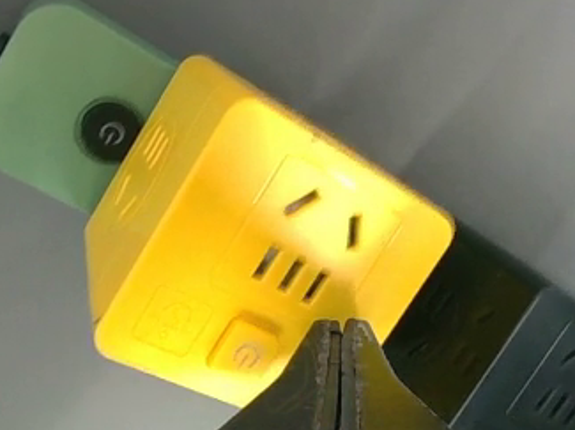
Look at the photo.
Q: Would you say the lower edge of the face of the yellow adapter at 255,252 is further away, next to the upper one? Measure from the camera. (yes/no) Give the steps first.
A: Normal (right, down, forward): [0.27, 0.32, -0.91]
Result: Yes.
